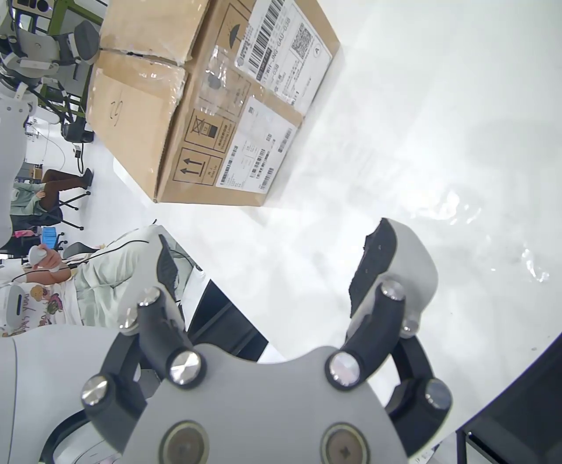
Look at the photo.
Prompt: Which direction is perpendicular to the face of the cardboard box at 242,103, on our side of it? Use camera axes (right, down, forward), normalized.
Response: (0.69, 0.57, -0.43)

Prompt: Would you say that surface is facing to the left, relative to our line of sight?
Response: no

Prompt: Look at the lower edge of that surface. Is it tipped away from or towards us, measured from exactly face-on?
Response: away

